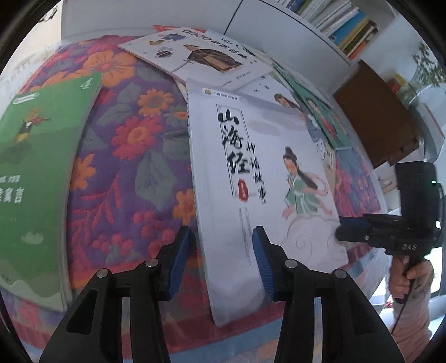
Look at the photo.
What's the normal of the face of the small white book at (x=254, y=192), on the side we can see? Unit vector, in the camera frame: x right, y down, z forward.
x=0.37, y=-0.35, z=-0.86
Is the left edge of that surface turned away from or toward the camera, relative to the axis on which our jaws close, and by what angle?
21° toward the camera
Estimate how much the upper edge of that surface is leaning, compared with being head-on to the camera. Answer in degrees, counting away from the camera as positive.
20
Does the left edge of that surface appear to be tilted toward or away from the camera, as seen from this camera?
toward the camera
